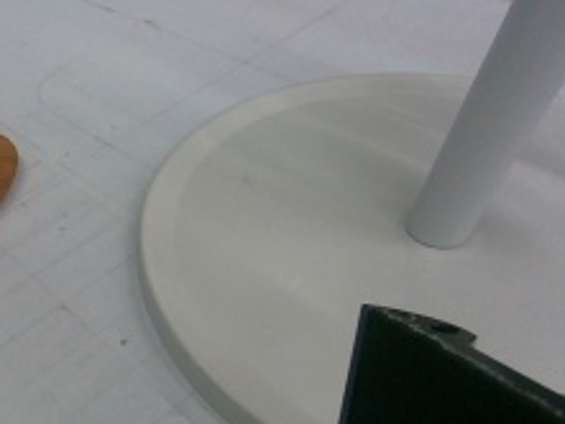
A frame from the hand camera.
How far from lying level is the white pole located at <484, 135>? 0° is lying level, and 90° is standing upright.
85°
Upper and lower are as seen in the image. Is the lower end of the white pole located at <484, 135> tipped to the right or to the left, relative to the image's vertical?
left
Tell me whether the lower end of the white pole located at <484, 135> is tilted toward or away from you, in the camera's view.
away
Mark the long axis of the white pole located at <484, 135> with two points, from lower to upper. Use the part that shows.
<435, 247> and <547, 1>
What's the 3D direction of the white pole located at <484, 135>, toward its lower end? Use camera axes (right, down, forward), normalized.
x=-0.10, y=0.79, z=0.61
